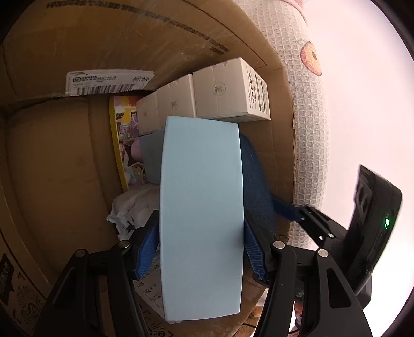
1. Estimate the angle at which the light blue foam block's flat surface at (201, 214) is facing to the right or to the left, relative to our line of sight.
to the right by 10 deg
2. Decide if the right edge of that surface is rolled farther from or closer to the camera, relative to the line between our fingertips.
farther from the camera
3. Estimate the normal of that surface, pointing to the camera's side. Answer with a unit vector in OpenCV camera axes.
x=0.20, y=-0.19, z=-0.96
